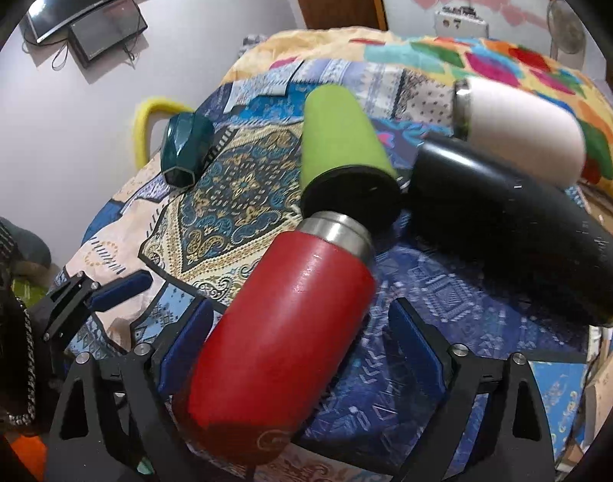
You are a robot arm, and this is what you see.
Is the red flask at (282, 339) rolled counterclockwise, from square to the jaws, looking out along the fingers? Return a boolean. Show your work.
Ends: upper (345, 215); lower (214, 455)
Axis, lower to upper (right, down, forward): [0.44, -0.81, 0.38]
Fingers: [-0.03, -0.27, 0.96]
Result: False
